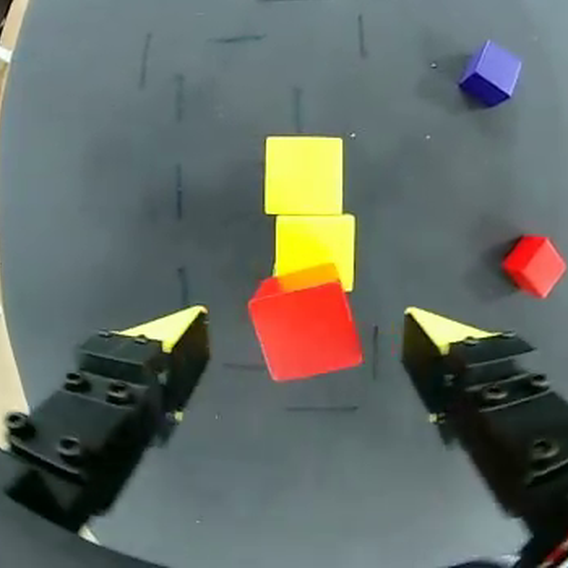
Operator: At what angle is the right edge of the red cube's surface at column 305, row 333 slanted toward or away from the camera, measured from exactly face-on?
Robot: Toward by 4°
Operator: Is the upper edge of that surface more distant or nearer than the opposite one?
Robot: Nearer
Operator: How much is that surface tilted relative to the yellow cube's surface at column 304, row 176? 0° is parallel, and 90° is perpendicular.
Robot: 4°
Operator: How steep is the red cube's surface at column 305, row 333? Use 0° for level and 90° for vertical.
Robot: 4°
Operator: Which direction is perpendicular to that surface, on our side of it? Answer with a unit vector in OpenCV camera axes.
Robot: (-0.13, 0.29, -0.95)
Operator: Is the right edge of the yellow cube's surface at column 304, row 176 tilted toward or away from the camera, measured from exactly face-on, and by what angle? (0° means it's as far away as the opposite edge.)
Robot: Toward by 2°
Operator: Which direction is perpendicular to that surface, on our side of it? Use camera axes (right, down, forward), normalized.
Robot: (-0.10, 0.22, -0.97)
